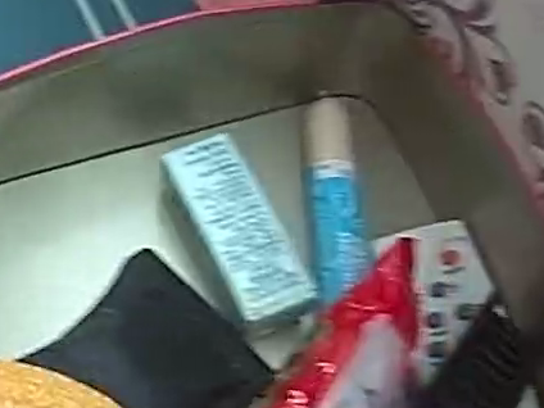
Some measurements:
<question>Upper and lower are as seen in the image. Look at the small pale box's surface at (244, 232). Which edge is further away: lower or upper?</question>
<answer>upper</answer>
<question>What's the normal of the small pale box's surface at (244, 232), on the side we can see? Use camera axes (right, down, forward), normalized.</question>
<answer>[0.11, -0.49, -0.87]</answer>
